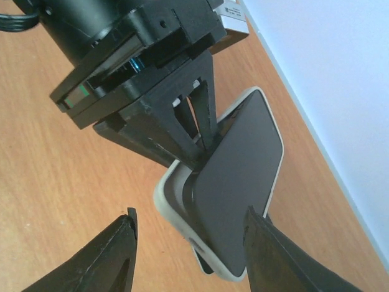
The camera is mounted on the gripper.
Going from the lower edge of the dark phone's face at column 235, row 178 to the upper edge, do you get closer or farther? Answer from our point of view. Farther.
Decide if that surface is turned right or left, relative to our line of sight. Right.
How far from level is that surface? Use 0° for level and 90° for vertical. 28°.
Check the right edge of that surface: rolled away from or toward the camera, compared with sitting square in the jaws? Away.
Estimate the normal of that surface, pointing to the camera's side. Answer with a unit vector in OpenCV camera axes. (0.76, -0.21, -0.61)
